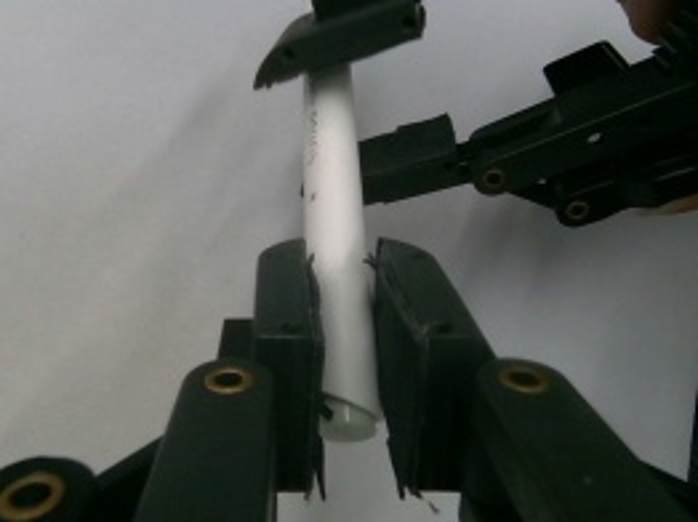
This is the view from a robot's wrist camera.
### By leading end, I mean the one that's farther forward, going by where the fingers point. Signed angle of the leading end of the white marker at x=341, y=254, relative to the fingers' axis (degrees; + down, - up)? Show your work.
Ends: upper x=324, y=68; lower x=357, y=440
Axis, lower to upper (right, down, forward): [-0.08, -0.84, 0.54]
Fingers: [-0.11, -0.31, 0.94]
Result: -39

